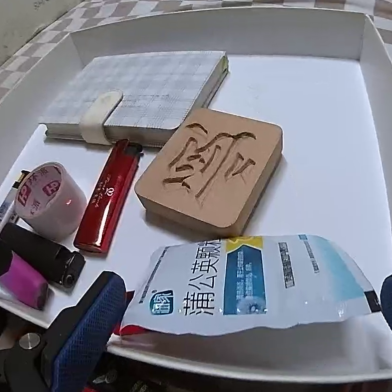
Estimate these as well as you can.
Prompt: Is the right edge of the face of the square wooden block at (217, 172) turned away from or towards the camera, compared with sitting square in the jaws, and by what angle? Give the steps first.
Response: Normal (right, down, forward): [-0.22, -0.56, -0.80]
Line between the fingertips: [0.98, 0.01, -0.19]
Result: towards by 4 deg

